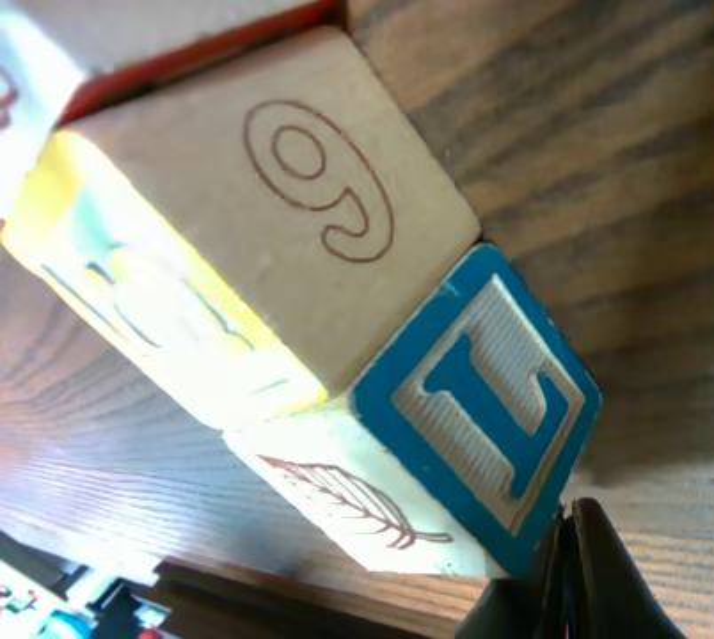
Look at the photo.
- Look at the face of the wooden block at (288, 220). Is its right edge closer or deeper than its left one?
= Deeper
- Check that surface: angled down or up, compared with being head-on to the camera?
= Up
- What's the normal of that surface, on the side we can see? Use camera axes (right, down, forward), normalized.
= (0.51, -0.17, -0.84)
